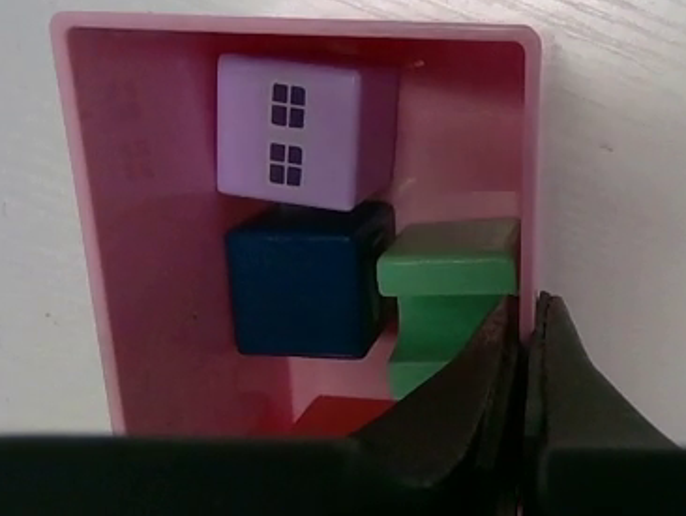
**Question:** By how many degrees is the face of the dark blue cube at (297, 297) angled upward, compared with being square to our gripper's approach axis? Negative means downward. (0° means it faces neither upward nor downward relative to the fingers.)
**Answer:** 32

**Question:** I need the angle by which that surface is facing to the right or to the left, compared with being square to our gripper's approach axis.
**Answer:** 5 degrees right

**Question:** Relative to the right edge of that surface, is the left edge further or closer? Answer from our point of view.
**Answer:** further

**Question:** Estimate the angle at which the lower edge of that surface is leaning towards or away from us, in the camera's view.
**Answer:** 24 degrees away

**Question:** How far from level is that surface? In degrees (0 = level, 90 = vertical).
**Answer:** 3 degrees

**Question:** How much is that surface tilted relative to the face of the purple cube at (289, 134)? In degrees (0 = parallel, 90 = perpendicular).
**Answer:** 1 degree

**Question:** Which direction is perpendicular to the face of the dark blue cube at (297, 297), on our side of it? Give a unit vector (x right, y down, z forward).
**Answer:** (-0.20, 0.35, -0.92)

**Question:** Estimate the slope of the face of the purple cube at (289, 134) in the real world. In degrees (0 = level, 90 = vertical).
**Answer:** 2 degrees

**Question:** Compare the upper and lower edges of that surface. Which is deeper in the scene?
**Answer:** lower

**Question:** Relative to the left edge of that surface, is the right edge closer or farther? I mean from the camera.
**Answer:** closer

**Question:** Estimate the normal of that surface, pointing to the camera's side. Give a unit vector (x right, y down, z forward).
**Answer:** (-0.18, 0.34, -0.92)

